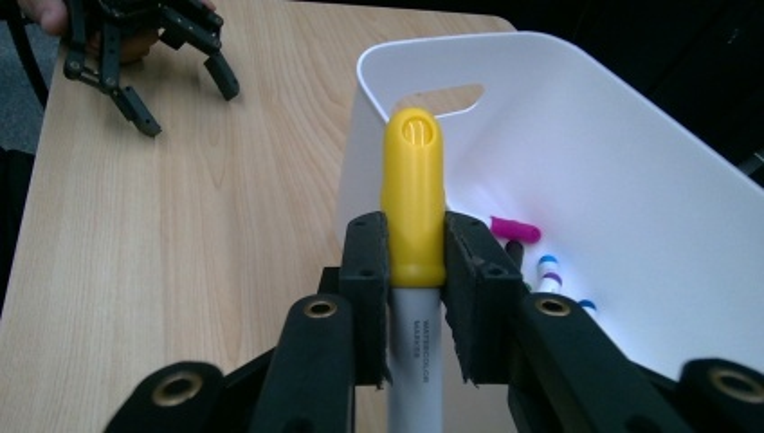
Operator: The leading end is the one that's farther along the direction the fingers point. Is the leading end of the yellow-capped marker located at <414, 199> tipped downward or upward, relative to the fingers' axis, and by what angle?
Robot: 59° up
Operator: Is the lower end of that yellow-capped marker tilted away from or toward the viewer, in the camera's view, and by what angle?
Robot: 18° toward
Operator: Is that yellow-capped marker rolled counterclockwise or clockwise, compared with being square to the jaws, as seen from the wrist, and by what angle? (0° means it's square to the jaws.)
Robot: 1° CW
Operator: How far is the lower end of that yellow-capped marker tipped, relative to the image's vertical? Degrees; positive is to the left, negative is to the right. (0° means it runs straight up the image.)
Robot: 0
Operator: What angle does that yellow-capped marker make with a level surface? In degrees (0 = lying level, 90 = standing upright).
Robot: 23°
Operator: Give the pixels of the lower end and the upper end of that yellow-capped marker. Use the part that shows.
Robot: <414, 287> and <414, 108>
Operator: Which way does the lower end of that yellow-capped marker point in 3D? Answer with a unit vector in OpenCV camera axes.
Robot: x=-0.02, y=0.97, z=-0.25
